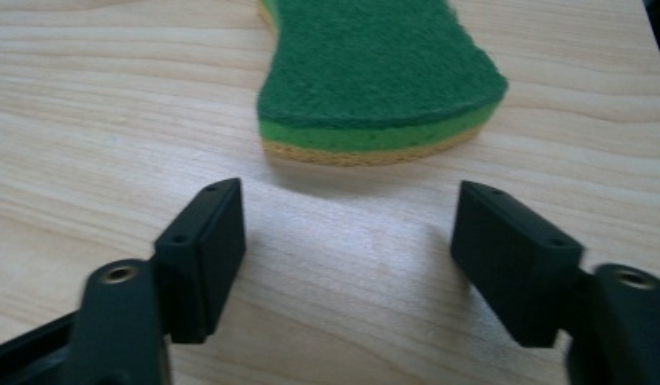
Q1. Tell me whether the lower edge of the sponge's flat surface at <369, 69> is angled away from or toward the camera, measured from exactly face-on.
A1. toward the camera

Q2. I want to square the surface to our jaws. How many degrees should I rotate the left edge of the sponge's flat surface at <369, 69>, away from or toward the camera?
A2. 0°

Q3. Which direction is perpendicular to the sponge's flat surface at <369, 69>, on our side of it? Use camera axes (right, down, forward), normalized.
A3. (0.03, -0.43, -0.90)

